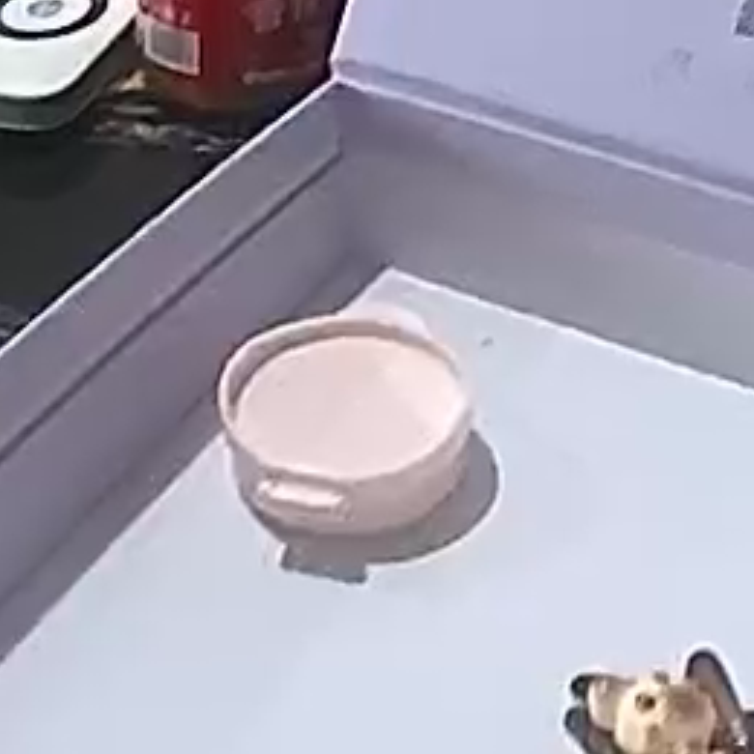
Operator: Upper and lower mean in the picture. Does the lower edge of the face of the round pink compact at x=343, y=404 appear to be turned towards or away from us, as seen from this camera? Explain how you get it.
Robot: Normal (right, down, forward): (-0.04, -0.75, -0.66)
Result: towards
